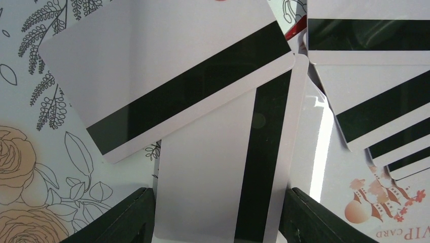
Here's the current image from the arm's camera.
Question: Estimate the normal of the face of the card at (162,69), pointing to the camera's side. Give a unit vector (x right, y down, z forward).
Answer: x=-0.01, y=0.10, z=-1.00

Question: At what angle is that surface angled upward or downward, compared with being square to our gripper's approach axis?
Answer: up by 20 degrees

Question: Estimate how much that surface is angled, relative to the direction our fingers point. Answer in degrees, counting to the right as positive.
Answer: 1

